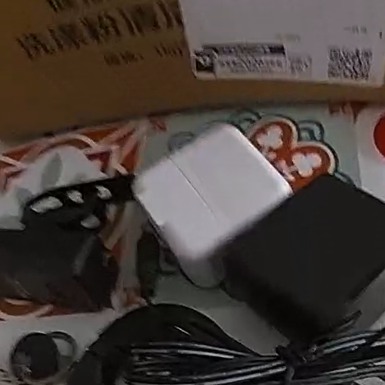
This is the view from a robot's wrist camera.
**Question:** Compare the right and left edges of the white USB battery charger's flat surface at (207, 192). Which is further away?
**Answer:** left

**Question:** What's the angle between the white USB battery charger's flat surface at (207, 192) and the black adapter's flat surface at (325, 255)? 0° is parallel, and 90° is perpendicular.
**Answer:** 11 degrees

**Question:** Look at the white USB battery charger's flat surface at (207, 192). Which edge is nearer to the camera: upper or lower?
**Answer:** lower

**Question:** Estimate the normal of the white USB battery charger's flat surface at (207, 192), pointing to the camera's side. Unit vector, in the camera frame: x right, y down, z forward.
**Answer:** [-0.24, -0.56, -0.80]

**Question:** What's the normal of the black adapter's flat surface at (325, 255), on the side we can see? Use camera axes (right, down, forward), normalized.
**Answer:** [-0.26, -0.69, -0.67]

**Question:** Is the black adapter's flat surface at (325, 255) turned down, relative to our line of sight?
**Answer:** no

